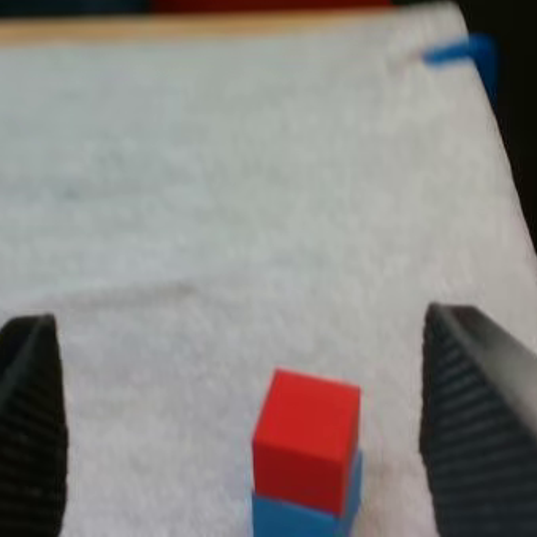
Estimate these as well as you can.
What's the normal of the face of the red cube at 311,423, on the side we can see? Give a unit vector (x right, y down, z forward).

x=-0.03, y=-0.72, z=-0.69

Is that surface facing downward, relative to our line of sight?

no

